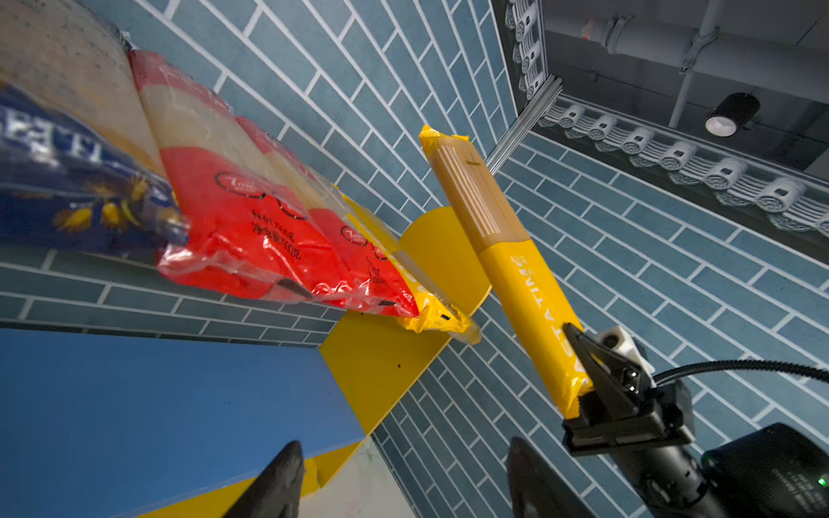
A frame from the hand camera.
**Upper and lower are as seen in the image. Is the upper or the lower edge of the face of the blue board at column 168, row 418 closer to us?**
Lower

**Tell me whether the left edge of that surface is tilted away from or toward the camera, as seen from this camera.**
Toward

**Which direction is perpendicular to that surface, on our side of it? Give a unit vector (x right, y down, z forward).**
x=0.64, y=-0.76, z=-0.12

